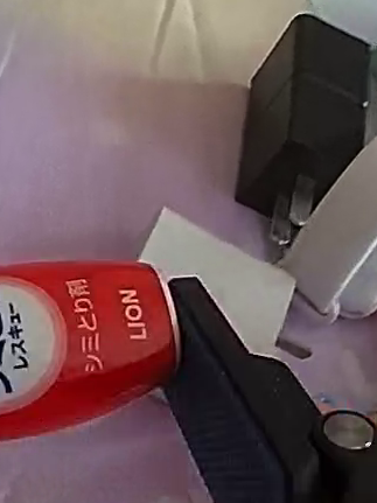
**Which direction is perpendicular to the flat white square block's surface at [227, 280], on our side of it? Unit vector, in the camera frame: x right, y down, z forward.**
[0.36, -0.45, -0.82]

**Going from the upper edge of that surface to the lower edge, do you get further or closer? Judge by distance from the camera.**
Closer.

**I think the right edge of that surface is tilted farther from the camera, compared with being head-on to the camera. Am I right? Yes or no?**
Yes.

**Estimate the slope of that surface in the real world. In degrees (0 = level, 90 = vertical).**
1°.

